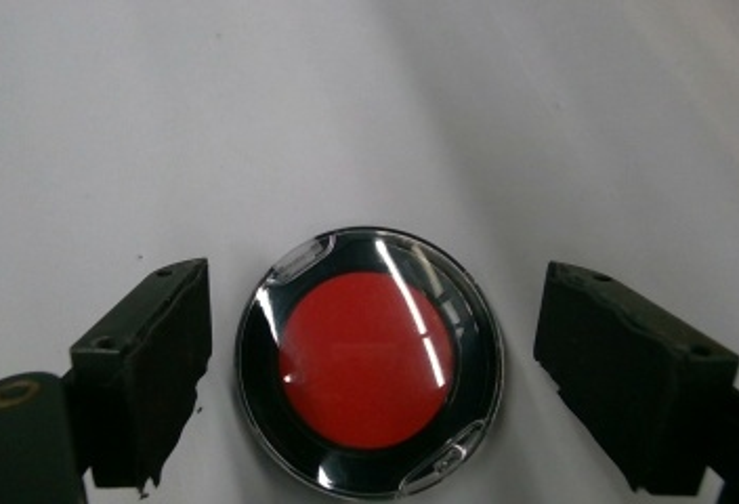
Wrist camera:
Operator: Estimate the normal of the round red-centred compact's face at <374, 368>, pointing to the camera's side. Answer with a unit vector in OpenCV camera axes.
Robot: x=0.05, y=-0.28, z=-0.96
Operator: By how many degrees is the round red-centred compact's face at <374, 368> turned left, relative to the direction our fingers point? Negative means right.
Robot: 3
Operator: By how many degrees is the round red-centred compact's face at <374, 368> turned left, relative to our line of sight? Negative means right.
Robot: -3
